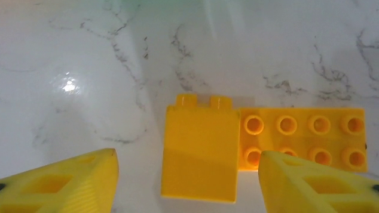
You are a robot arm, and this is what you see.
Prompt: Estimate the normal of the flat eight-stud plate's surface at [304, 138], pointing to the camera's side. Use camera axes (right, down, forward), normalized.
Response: x=-0.05, y=0.02, z=-1.00

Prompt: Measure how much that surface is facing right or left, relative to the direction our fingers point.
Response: 3 degrees left.

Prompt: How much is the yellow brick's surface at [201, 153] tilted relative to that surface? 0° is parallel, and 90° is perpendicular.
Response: 3 degrees.

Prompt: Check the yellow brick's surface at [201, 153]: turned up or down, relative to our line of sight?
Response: Down.

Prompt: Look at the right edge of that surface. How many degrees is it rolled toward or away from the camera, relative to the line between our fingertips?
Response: 3 degrees toward.

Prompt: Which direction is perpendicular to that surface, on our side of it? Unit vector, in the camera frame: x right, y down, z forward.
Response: x=-0.05, y=0.07, z=-1.00

